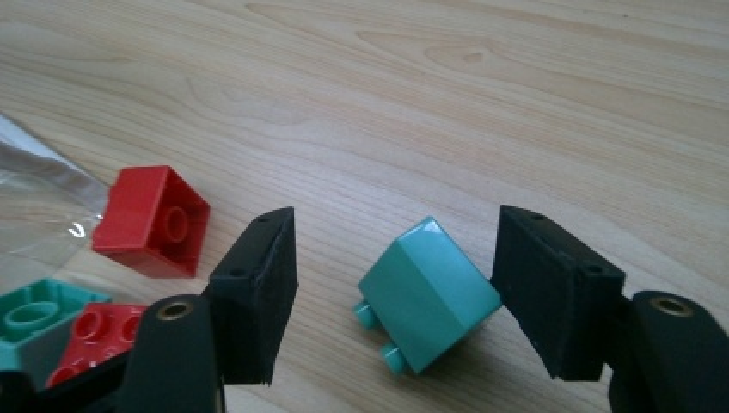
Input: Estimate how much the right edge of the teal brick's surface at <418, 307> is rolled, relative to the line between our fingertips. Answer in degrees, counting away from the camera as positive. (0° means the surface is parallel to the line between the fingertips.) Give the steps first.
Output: Normal (right, down, forward): [-0.65, 0.07, -0.76]
Line between the fingertips: [1.00, 0.01, 0.01]
Result: -41
